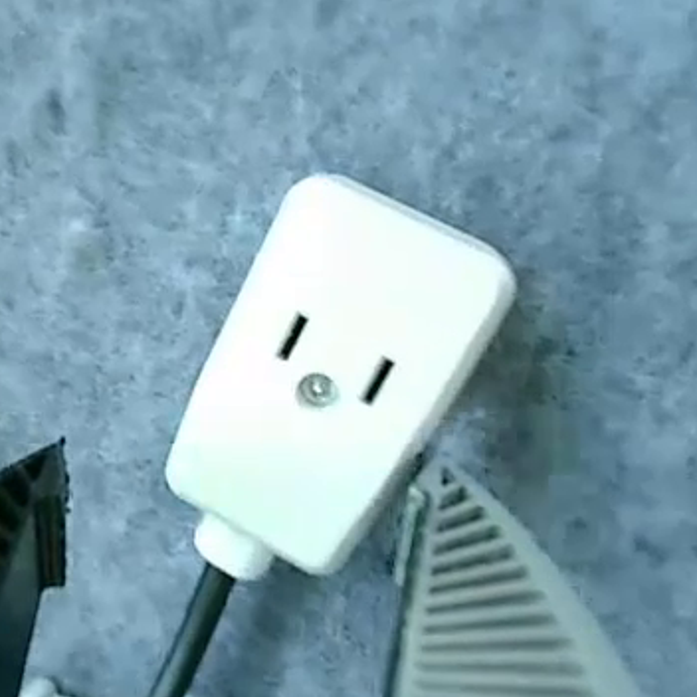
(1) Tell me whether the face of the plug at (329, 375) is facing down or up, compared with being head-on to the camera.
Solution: Down.
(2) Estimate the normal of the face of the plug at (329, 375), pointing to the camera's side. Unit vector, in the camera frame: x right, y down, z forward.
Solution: [-0.11, 0.16, -0.98]
